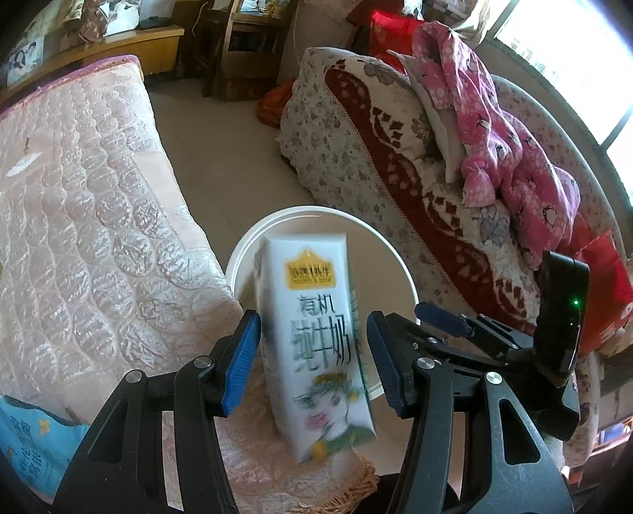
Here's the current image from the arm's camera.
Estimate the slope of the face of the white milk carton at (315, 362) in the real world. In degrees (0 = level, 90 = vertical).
19 degrees
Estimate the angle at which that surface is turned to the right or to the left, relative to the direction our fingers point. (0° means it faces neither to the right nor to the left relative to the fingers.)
To the right by 13 degrees
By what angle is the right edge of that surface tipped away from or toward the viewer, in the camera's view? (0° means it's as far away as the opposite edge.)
Away from the viewer by 12 degrees
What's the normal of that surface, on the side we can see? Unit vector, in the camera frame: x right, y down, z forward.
x=0.21, y=-0.27, z=-0.94
